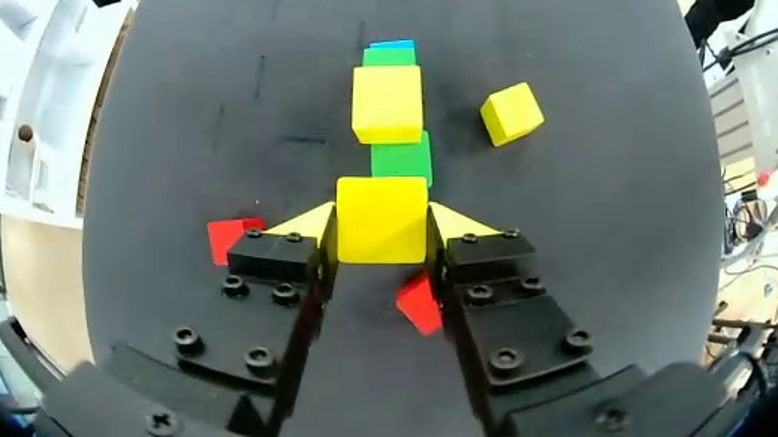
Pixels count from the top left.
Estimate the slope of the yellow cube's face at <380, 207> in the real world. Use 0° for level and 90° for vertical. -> 15 degrees
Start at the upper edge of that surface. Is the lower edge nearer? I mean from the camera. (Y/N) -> Y
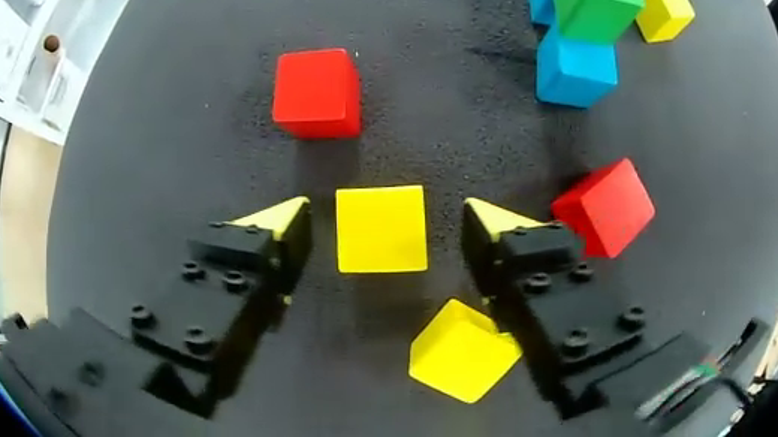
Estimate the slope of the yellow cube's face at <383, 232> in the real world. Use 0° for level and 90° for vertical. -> 3 degrees
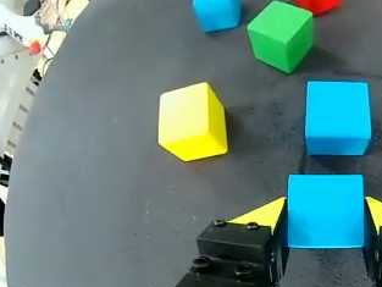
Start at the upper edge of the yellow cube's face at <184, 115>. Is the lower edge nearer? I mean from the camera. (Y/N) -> Y
